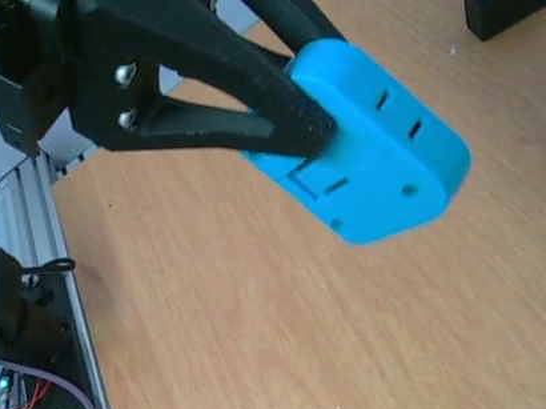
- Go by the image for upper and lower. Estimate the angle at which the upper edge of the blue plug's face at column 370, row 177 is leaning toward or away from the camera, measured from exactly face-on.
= 44° toward.
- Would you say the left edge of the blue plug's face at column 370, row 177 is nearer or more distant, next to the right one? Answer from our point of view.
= More distant.
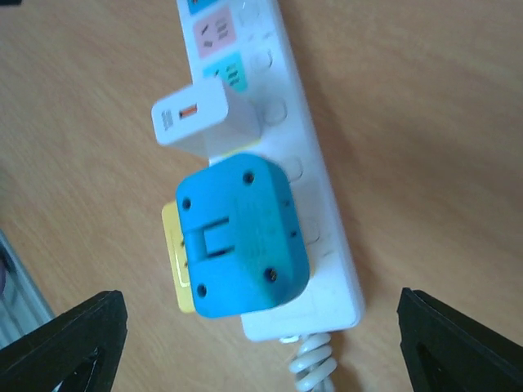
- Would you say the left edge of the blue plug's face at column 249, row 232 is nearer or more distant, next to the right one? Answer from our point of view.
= More distant.
